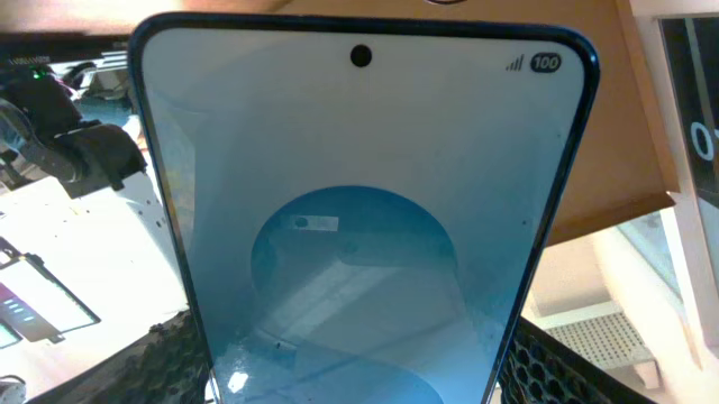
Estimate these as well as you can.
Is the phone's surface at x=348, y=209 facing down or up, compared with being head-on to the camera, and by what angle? Down by 28 deg
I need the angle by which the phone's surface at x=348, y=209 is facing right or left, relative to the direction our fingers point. Left by 1 deg
